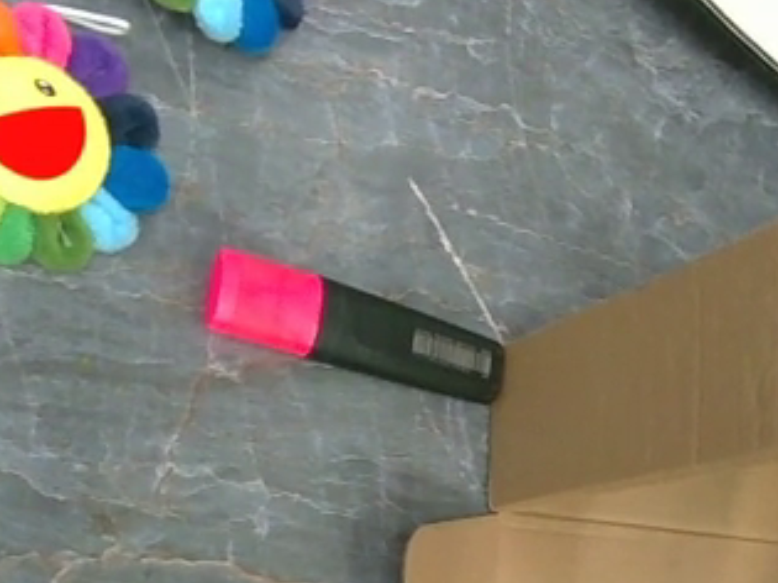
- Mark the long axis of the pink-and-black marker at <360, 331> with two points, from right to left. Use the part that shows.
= <503, 376> and <209, 284>
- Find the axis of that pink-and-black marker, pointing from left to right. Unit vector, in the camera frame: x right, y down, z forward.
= x=0.87, y=0.28, z=0.41
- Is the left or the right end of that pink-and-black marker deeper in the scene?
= right
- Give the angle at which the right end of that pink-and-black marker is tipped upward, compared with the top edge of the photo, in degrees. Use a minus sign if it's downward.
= -17
